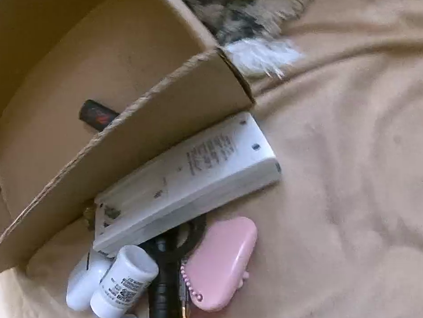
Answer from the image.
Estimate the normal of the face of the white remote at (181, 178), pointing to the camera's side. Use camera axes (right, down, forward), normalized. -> x=-0.41, y=-0.48, z=-0.78
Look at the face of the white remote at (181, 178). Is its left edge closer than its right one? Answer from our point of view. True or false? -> False
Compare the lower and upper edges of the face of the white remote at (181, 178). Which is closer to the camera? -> The lower edge
